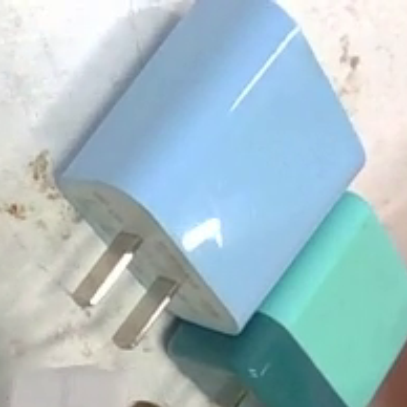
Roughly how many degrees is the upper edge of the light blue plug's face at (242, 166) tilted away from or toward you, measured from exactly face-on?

Toward me by 7 degrees.

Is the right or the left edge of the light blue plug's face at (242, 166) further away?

The right edge.

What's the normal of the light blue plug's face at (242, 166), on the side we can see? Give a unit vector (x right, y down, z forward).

(0.64, 0.12, -0.76)

